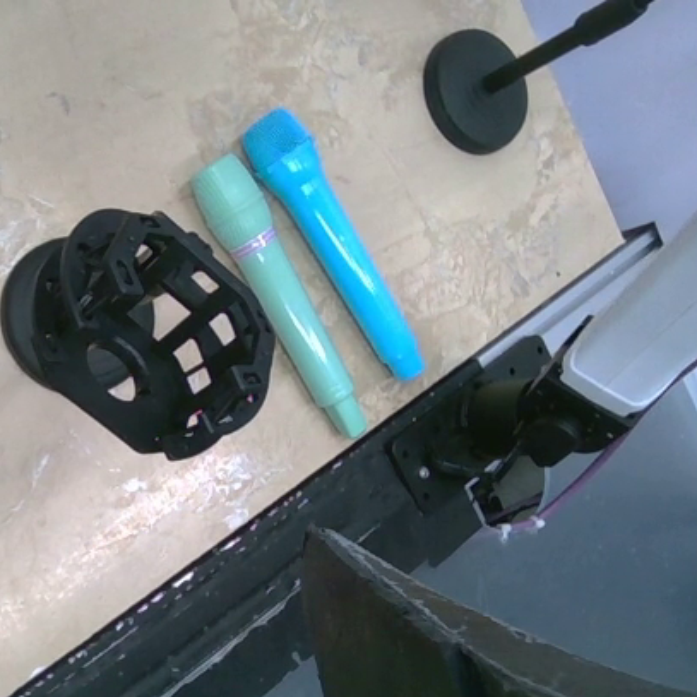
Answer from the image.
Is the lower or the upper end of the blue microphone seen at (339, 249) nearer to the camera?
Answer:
the upper end
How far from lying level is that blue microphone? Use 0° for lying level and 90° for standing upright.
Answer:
4 degrees
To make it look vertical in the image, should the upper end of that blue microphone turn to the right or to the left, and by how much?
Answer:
turn it 31 degrees to the right
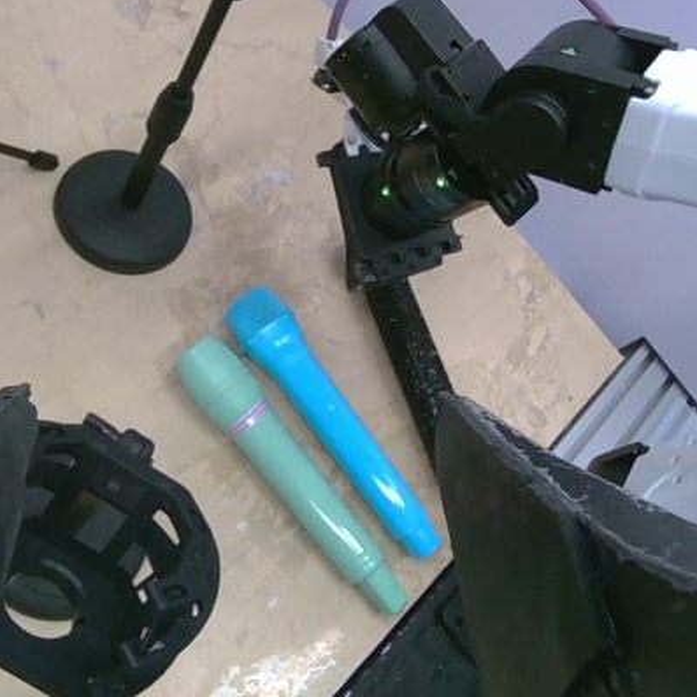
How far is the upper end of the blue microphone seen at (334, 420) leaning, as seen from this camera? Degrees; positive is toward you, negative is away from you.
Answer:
8
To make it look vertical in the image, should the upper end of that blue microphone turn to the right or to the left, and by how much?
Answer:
turn it 36 degrees to the right
